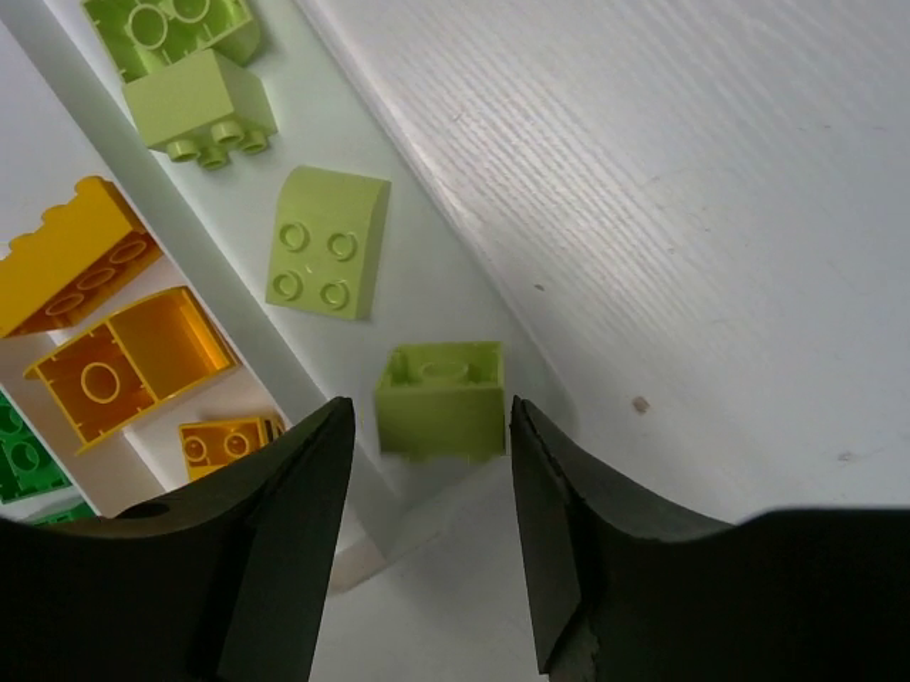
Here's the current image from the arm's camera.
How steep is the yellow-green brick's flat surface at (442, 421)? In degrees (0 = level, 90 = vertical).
5 degrees
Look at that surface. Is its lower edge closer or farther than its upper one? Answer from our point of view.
farther
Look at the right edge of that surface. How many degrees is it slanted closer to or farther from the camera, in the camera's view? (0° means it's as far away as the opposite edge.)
8 degrees closer
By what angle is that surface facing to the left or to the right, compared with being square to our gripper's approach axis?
7 degrees left
